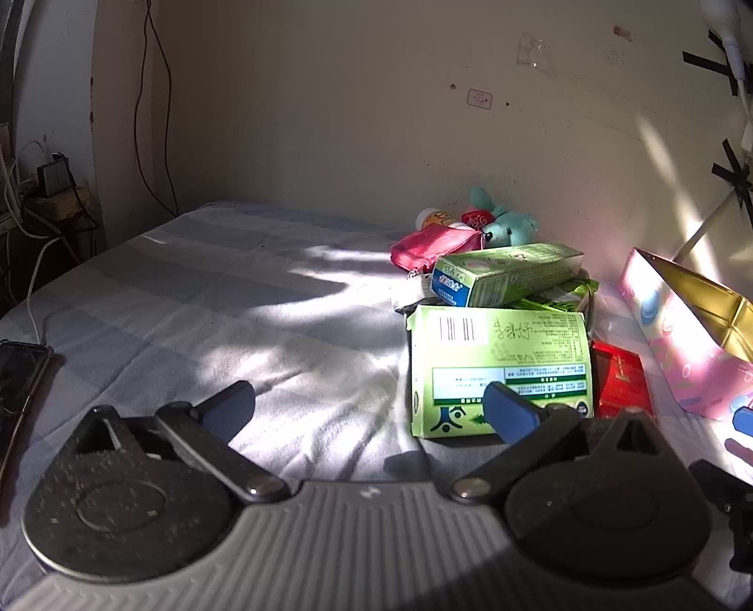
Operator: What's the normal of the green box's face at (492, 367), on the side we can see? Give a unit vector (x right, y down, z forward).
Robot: [0.08, -0.35, -0.94]
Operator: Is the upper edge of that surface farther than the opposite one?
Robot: yes
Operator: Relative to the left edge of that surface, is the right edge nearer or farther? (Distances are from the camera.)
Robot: farther
